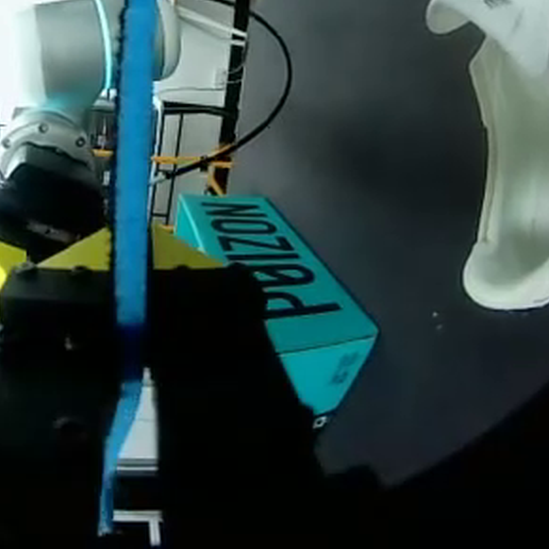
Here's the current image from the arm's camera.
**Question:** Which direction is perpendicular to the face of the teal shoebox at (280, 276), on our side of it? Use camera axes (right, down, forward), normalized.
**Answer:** (0.22, -0.83, -0.51)

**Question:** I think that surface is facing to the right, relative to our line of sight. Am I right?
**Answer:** yes

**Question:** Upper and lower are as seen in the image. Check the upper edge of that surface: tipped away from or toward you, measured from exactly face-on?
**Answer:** away

